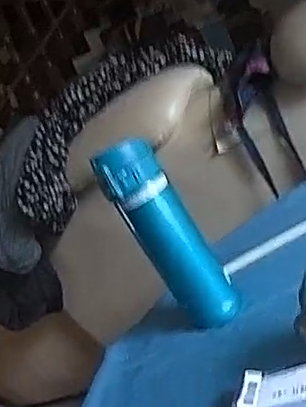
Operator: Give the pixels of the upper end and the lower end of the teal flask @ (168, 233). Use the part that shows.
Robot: (115, 141) and (224, 324)
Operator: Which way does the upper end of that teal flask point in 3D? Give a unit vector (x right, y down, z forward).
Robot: (-0.50, -0.83, -0.23)
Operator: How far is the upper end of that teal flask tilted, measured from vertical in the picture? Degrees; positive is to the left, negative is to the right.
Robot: 31
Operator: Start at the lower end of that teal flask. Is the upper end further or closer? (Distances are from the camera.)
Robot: Closer.
